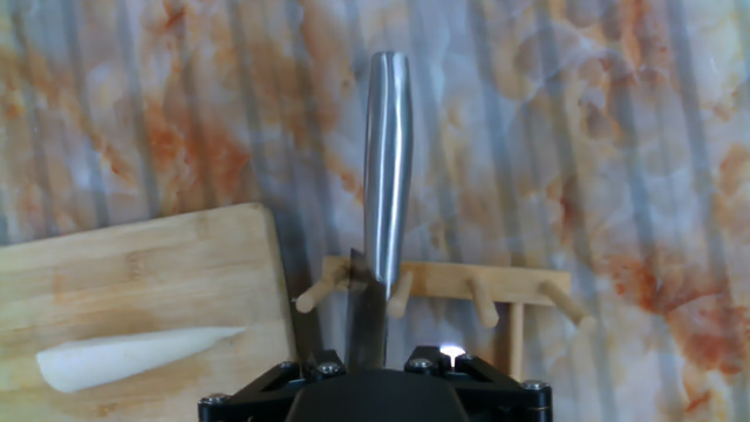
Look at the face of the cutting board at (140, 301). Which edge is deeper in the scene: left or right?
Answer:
the left edge
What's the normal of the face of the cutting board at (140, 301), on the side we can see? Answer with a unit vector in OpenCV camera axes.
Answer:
[-0.12, -0.01, -0.99]
